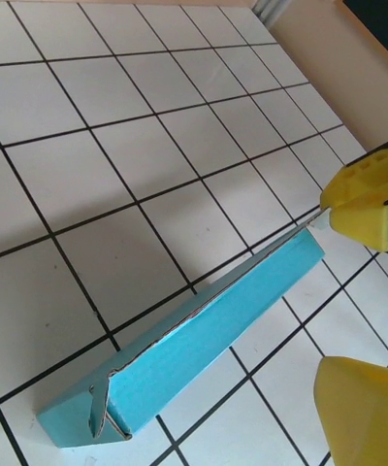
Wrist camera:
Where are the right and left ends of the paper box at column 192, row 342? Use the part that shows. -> column 313, row 234 and column 61, row 457
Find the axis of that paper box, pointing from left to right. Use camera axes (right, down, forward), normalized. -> [0.64, -0.41, 0.65]
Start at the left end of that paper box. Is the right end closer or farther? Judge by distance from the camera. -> farther
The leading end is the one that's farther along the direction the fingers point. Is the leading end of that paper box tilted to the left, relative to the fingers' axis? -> no
